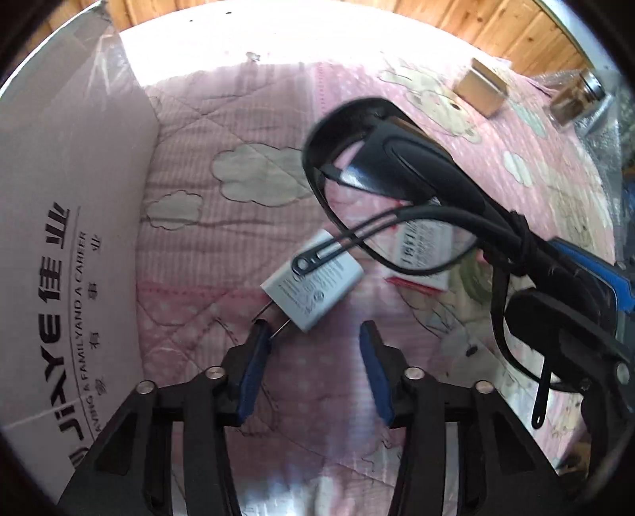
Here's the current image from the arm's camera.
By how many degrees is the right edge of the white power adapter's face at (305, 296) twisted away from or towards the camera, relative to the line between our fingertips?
Away by 11°
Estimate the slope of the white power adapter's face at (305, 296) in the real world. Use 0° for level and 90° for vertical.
8°
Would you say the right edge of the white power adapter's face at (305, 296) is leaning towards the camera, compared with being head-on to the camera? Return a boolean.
False
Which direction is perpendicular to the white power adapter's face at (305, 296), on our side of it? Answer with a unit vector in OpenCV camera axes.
[0.22, -0.10, -0.97]
